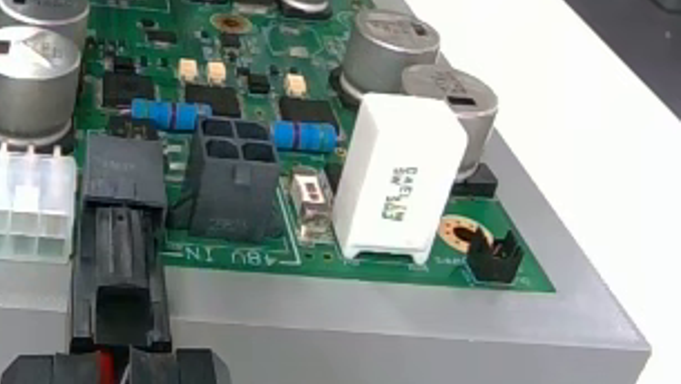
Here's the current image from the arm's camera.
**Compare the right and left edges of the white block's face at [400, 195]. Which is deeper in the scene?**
the right edge

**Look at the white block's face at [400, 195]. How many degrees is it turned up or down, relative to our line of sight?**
38 deg down

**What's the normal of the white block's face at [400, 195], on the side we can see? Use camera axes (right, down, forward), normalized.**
x=0.25, y=0.59, z=-0.77

